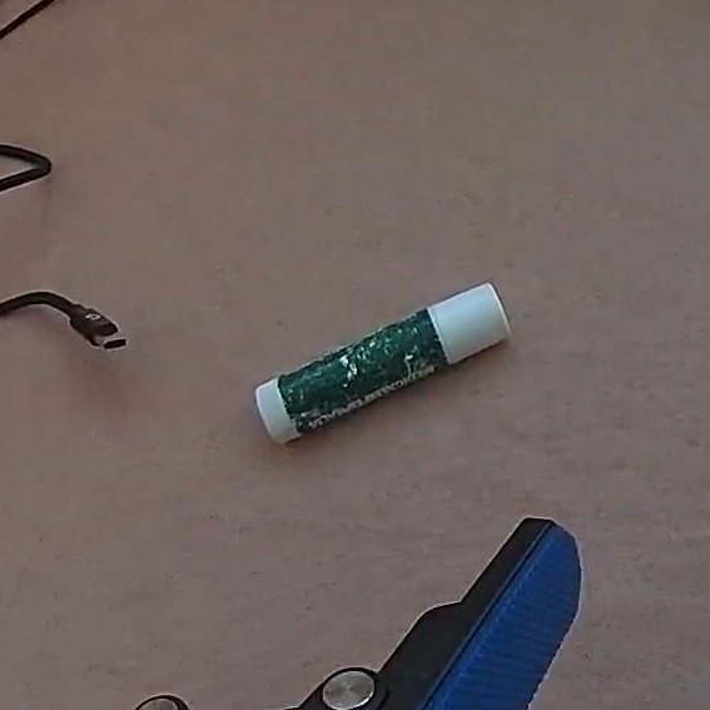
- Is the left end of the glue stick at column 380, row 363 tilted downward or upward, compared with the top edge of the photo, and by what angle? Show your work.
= Ends: left column 263, row 423; right column 501, row 306
Result: downward by 26°
